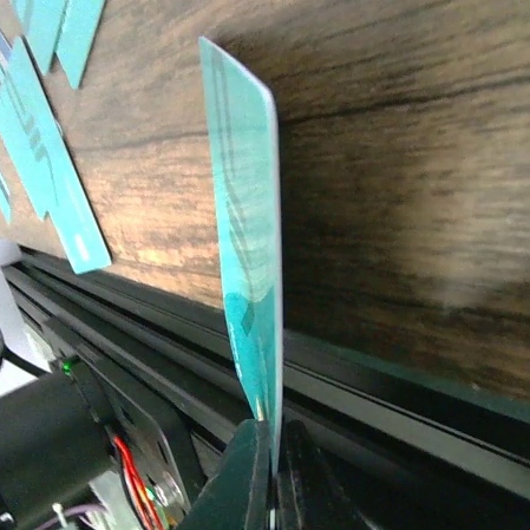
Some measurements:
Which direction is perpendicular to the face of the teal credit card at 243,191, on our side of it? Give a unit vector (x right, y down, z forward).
[-0.84, 0.27, -0.47]
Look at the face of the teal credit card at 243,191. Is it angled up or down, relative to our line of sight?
down
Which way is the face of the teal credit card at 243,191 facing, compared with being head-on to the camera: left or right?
left
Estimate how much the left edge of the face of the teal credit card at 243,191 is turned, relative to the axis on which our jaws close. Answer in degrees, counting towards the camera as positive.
-57
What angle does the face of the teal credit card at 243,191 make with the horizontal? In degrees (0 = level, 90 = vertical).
8 degrees
